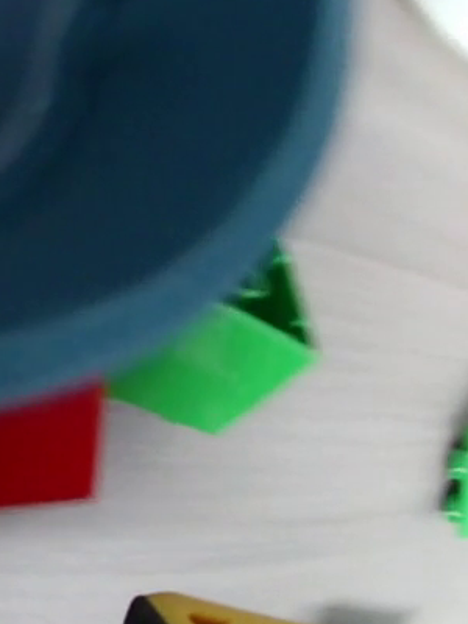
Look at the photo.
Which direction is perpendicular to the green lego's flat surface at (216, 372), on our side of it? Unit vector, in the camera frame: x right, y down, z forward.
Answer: x=0.20, y=0.70, z=-0.69
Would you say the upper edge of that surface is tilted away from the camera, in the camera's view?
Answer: no
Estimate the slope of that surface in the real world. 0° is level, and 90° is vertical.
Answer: 42°
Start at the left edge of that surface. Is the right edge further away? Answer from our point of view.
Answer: yes
